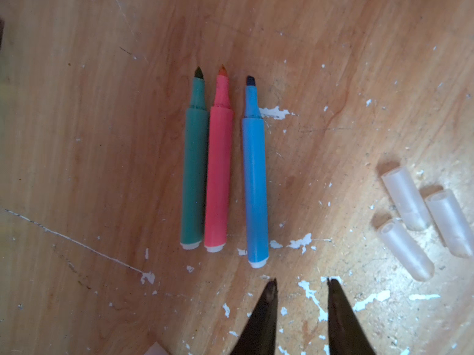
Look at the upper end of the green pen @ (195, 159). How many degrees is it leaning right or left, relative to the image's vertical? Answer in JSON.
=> {"direction": "right", "degrees": 3}
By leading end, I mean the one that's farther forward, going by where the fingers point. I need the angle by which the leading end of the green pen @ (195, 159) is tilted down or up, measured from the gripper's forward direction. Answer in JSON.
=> {"direction": "up", "degrees": 73}
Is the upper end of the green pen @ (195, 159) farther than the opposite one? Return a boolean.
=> False
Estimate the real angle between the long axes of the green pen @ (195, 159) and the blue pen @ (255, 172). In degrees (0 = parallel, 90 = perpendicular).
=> 9°.
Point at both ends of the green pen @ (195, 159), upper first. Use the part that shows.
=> (199, 67) and (191, 249)
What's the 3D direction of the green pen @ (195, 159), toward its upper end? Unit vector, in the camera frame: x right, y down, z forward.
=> x=0.07, y=-0.98, z=-0.20
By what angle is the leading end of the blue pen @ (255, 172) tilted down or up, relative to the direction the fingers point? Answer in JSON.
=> {"direction": "up", "degrees": 71}
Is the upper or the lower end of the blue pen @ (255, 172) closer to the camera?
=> The upper end.
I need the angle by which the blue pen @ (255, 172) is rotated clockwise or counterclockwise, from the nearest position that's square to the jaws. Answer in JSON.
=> {"direction": "counterclockwise", "degrees": 1}
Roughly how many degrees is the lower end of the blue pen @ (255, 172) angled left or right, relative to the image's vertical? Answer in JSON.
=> {"direction": "right", "degrees": 3}
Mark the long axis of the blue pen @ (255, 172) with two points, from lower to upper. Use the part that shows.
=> (259, 267) and (250, 76)
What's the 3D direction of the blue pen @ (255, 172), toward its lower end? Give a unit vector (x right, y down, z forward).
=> x=0.06, y=0.99, z=0.14
